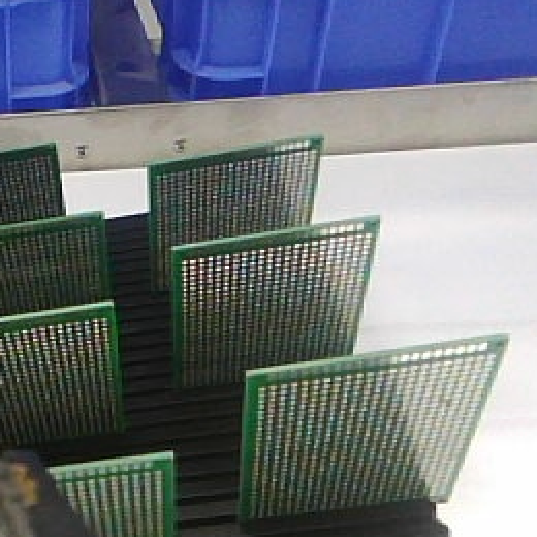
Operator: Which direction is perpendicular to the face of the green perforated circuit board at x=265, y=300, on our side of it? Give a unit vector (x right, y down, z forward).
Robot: x=0.32, y=0.71, z=-0.62
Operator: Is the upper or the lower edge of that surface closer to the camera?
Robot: the upper edge
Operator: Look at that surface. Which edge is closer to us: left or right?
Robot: the left edge
